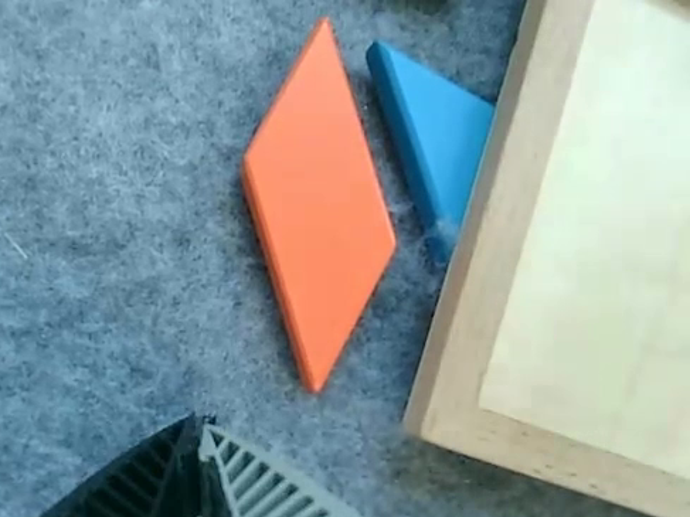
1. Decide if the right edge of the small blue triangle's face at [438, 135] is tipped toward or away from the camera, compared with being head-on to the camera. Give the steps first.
Normal (right, down, forward): x=0.34, y=-0.14, z=-0.93
Result: Away.
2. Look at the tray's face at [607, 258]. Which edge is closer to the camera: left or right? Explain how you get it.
Normal (right, down, forward): x=0.19, y=-0.19, z=-0.96
Result: Left.
